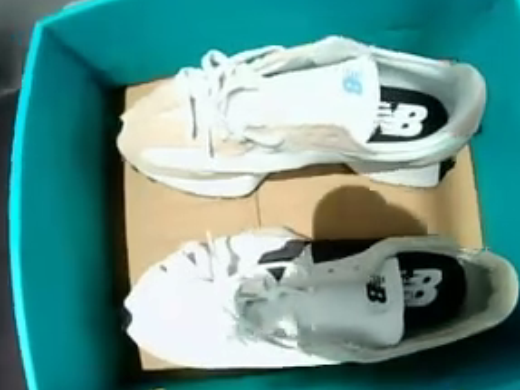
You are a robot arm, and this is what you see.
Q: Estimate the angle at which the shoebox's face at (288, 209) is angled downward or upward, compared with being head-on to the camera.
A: 8° upward.
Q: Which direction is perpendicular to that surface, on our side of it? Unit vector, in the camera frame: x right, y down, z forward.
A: (-0.06, -0.18, -0.98)
